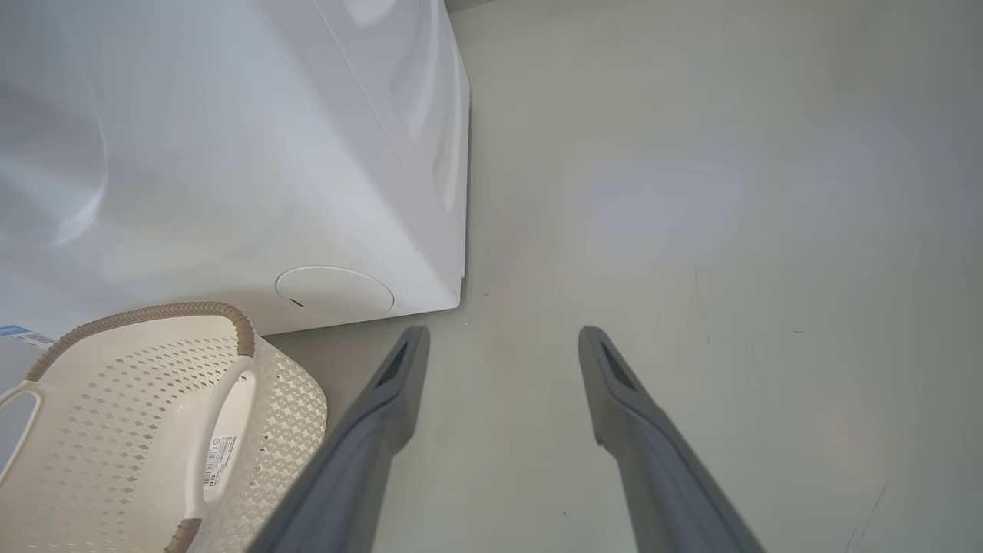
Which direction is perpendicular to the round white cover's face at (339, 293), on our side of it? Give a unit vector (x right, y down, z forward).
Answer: (0.03, 0.84, -0.54)
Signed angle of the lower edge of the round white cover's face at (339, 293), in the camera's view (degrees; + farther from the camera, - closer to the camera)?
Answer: 61
